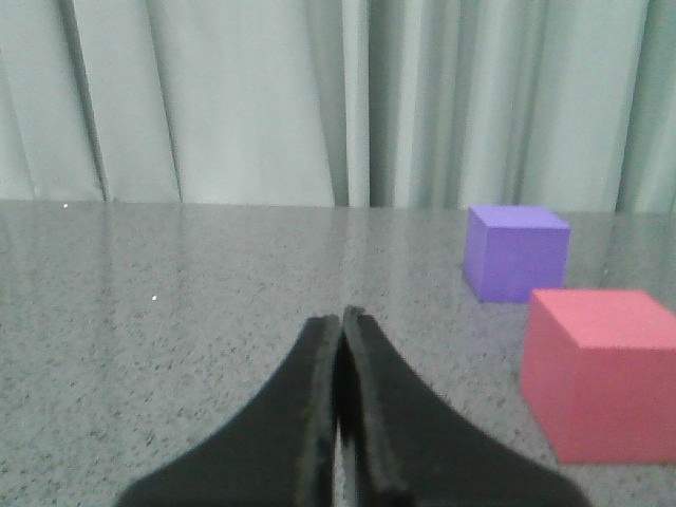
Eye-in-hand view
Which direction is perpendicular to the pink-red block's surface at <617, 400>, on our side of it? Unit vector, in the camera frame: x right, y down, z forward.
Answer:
(-0.02, 0.32, -0.95)
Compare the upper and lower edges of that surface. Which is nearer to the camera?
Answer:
Upper
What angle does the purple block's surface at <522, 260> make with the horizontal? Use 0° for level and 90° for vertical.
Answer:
89°
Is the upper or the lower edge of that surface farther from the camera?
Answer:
Lower
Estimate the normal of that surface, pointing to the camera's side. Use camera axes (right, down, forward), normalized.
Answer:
(-0.02, 0.34, -0.94)
